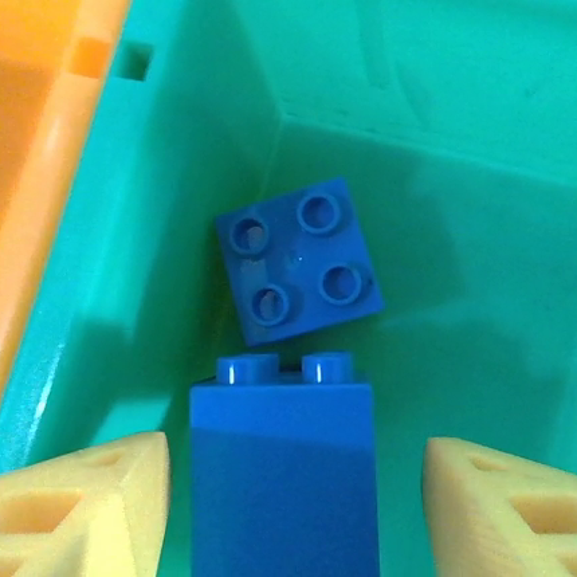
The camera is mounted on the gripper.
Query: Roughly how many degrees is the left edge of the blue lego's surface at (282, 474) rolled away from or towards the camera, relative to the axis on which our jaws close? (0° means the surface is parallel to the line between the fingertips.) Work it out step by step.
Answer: Normal (right, down, forward): (-0.16, -0.07, -0.98)
Line between the fingertips: (1.00, 0.00, -0.02)
Result: Away from the camera by 8 degrees
